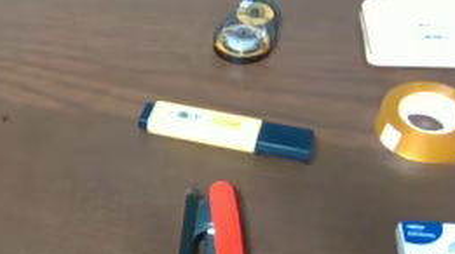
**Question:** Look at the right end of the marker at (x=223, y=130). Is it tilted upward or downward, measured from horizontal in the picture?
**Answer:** Downward

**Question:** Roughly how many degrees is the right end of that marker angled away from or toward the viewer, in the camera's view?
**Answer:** 9 deg toward the viewer

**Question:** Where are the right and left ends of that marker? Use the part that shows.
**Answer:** (x=313, y=145) and (x=139, y=115)

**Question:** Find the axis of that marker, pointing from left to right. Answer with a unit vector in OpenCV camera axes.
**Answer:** x=0.97, y=0.18, z=-0.15

